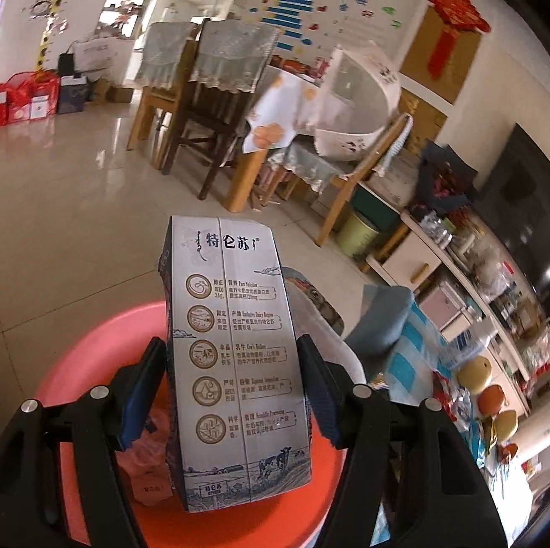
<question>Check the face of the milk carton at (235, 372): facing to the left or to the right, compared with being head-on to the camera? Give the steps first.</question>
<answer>Normal (right, down, forward): x=0.43, y=-0.47, z=-0.77
Result: To the right.</answer>
